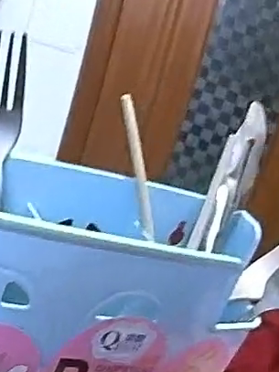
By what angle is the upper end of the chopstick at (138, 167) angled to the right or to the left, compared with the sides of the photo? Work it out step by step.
Ends: upper (124, 94); lower (149, 241)
Result: 10 deg to the left
